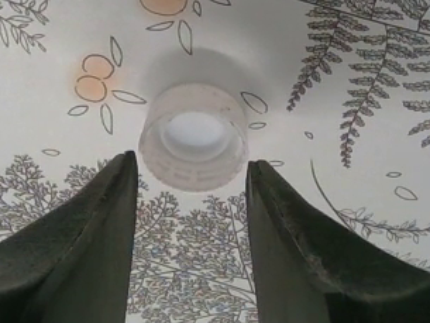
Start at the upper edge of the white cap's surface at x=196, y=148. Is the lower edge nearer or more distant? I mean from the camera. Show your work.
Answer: Normal (right, down, forward): x=-0.04, y=0.47, z=-0.88
Result: More distant
